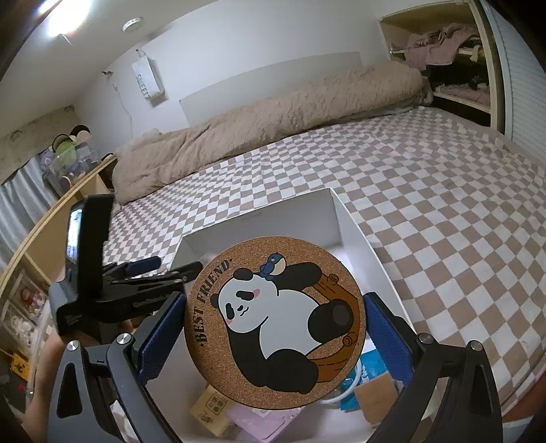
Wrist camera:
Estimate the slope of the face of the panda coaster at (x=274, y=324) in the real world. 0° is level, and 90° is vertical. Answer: 24 degrees
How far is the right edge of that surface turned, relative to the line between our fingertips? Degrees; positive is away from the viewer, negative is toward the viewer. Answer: -2
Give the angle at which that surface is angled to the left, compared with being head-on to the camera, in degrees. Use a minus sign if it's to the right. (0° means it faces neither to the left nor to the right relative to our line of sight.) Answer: 1
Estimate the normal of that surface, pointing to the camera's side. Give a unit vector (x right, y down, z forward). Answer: [-0.03, -0.57, -0.82]
